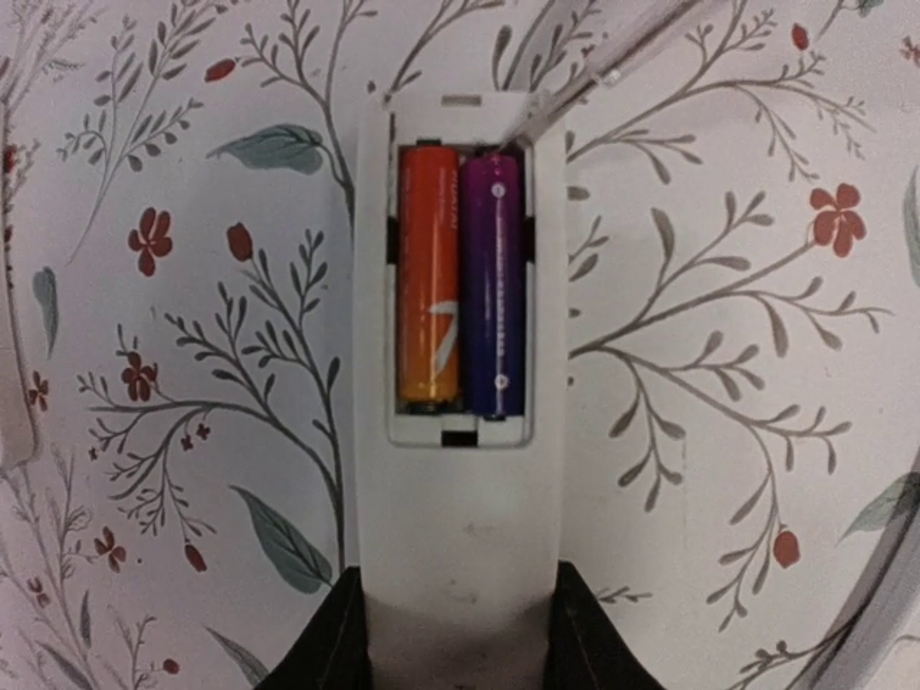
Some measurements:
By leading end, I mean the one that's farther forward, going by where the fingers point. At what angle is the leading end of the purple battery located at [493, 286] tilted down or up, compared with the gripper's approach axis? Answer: Up by 67°
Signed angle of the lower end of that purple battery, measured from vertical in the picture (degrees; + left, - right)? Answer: -2
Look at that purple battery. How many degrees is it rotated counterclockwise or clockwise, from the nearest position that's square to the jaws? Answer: Counterclockwise by 2°
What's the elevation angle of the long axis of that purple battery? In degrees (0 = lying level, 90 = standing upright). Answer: 1°
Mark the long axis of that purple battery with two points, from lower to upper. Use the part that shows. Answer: [497, 419] and [487, 154]
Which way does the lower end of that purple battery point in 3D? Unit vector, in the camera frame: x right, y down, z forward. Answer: (0.03, 1.00, 0.05)
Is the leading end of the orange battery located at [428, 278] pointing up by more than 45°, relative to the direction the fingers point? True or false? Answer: True
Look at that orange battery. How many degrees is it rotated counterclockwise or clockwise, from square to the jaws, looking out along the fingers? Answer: Clockwise by 1°
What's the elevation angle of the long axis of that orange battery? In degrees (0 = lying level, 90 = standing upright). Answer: 0°
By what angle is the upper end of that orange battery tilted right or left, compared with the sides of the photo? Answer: Right by 1°
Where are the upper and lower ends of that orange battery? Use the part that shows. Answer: [431, 145] and [426, 411]
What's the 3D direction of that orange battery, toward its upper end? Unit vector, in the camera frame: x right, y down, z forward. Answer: (0.01, -1.00, -0.04)
